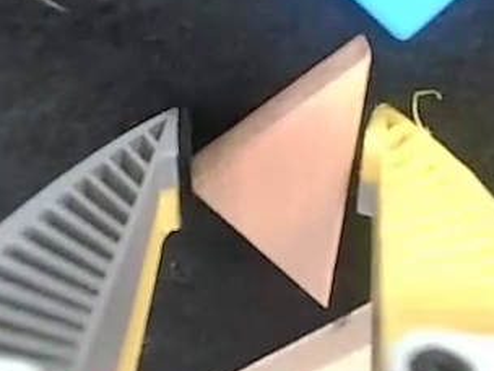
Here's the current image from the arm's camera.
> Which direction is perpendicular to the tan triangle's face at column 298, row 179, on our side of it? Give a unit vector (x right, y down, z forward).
[0.04, 0.61, -0.79]
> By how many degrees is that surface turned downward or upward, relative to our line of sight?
downward by 37 degrees
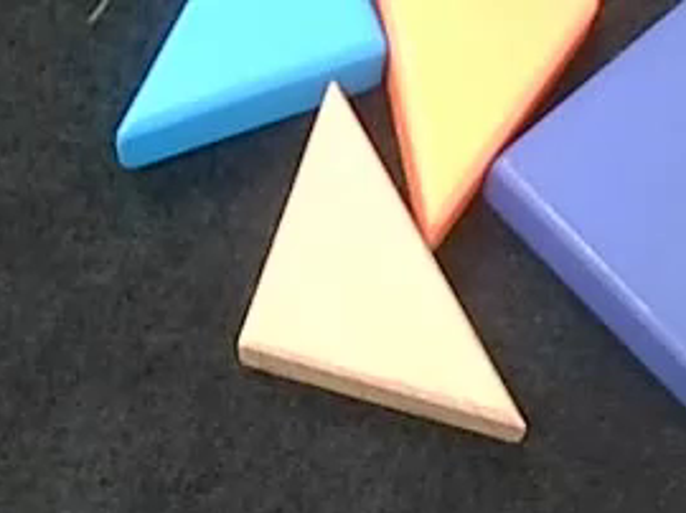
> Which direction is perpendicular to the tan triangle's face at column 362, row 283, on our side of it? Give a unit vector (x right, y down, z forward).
[0.08, -0.35, -0.93]
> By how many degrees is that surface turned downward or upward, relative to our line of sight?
upward by 20 degrees
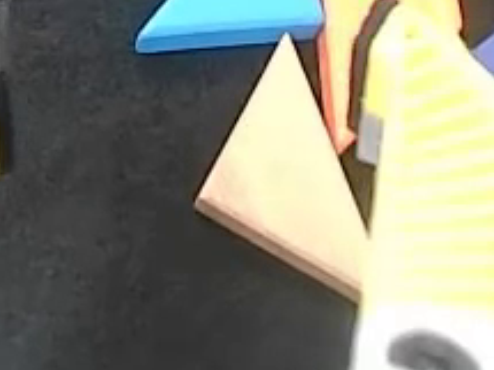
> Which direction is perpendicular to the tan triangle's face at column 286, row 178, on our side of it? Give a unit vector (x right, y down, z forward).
[0.22, -0.20, -0.96]
